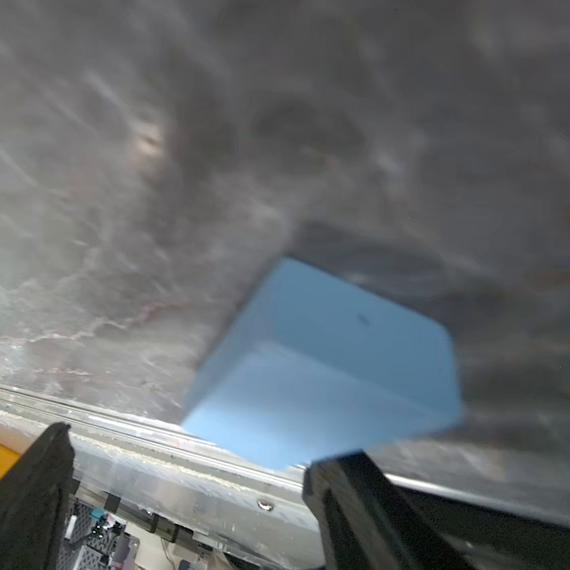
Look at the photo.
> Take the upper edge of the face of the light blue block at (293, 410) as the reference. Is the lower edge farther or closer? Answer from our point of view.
farther
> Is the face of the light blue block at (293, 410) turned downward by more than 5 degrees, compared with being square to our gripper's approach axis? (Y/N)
Y
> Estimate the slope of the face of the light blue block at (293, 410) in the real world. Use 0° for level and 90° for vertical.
2 degrees
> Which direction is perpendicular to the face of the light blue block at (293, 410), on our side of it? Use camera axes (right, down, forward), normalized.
[-0.14, 0.75, -0.64]
